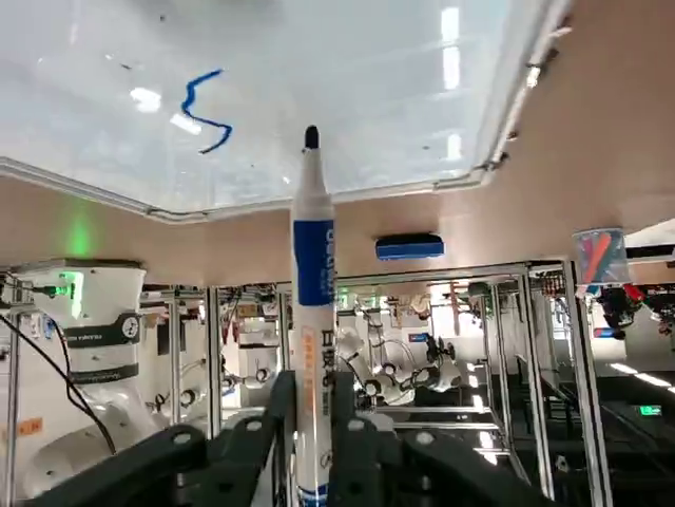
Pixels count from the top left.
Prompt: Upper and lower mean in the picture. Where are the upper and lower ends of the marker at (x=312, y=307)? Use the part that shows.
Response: (x=311, y=126) and (x=313, y=506)

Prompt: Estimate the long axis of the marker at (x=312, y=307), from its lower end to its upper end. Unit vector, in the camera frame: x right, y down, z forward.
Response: [0.00, -0.99, -0.11]

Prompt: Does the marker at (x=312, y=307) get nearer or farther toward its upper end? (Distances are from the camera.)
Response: Nearer

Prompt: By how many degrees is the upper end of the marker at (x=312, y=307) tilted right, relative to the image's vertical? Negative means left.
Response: 0

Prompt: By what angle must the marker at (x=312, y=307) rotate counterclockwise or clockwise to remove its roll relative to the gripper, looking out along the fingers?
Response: Turn it 1 degree counterclockwise

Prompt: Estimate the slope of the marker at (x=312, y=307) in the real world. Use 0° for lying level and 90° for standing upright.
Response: 76 degrees

